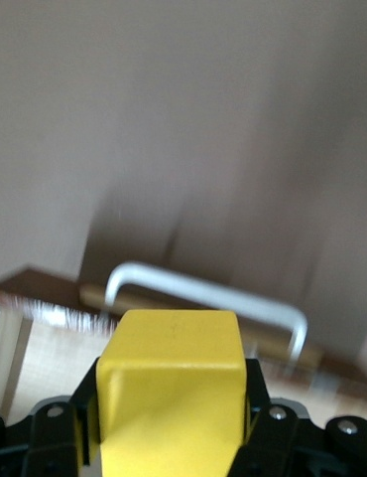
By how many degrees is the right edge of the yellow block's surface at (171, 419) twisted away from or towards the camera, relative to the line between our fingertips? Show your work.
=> Normal (right, down, forward): (-0.04, 0.12, -0.99)
Line between the fingertips: (1.00, -0.01, -0.05)
Result: 0 degrees
